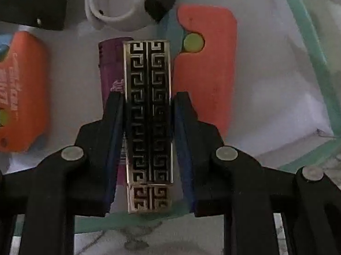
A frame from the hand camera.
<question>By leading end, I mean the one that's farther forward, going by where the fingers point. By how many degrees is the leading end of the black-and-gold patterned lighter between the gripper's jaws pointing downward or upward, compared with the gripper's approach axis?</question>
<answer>64° up.</answer>
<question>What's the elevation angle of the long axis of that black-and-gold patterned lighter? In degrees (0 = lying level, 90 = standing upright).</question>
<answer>7°.</answer>
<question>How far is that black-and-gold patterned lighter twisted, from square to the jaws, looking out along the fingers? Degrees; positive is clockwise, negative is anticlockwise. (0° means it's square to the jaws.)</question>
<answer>0</answer>
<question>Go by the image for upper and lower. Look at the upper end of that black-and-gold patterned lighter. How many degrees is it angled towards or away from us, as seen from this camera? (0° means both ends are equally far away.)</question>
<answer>10° towards.</answer>
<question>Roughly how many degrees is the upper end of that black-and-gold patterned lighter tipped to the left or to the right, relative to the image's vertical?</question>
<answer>0°.</answer>
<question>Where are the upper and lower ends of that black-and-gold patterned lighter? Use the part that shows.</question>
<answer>(148, 39) and (147, 213)</answer>
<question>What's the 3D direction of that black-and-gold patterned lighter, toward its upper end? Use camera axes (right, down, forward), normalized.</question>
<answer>(0.00, -0.99, -0.16)</answer>
